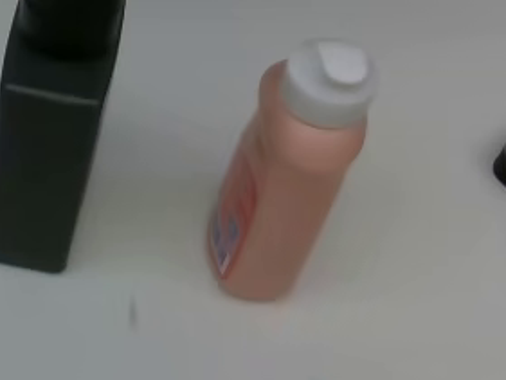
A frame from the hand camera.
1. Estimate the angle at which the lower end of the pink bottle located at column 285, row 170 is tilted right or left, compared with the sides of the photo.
22° left
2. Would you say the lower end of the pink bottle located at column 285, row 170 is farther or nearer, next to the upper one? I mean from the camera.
farther
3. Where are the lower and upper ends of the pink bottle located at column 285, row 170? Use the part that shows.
column 235, row 297 and column 338, row 39
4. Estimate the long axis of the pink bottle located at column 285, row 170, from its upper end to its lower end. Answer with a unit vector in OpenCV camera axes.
(-0.25, 0.70, 0.67)
